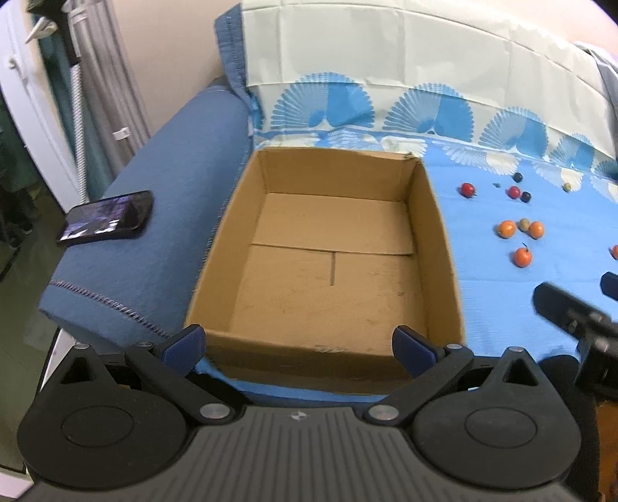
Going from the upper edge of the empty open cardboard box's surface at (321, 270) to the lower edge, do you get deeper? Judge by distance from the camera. Nope
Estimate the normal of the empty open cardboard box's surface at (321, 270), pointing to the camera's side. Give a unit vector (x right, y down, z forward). (-0.03, -0.63, -0.77)
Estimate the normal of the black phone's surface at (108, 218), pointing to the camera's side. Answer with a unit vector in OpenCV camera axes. (0.03, -0.63, -0.78)
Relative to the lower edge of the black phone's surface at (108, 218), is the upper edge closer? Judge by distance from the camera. Nope
